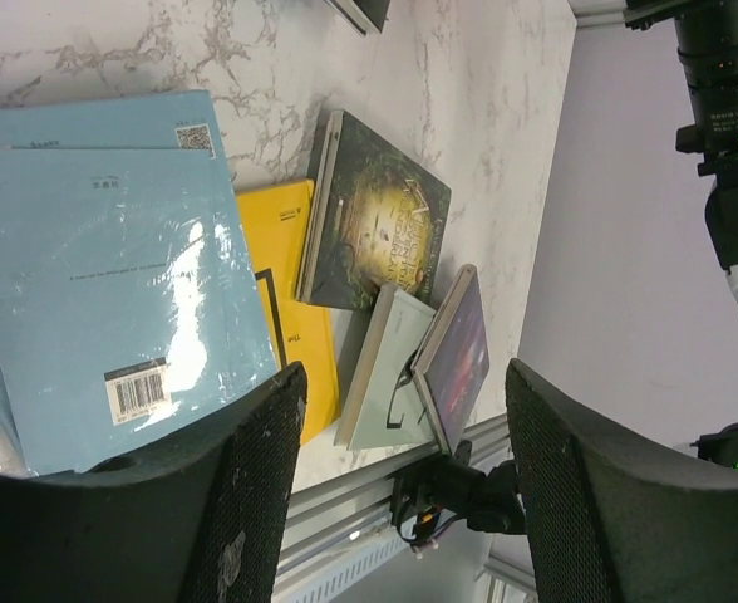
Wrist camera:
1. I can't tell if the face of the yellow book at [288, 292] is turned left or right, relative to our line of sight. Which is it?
right
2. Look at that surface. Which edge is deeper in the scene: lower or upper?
the lower edge
